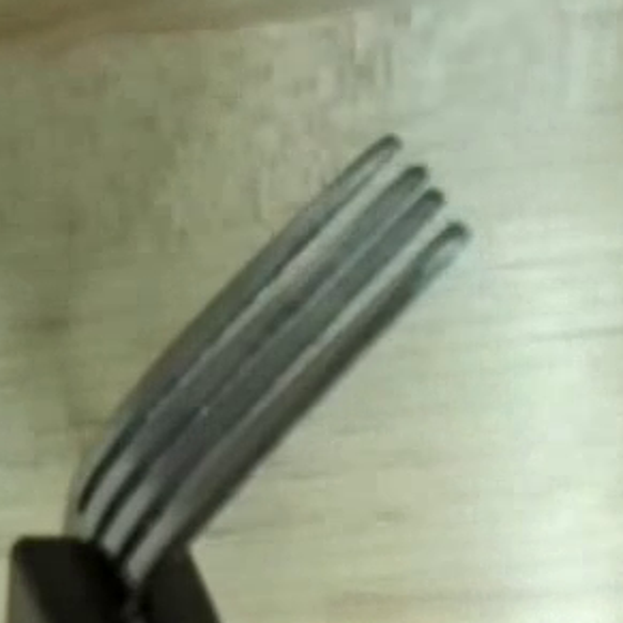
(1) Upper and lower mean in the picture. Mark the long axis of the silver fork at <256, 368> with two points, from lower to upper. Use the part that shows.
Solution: <91, 551> and <435, 171>
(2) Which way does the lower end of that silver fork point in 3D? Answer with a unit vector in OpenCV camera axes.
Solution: x=-0.65, y=0.75, z=-0.12
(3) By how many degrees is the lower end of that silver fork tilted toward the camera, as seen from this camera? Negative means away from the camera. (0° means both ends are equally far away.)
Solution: 4
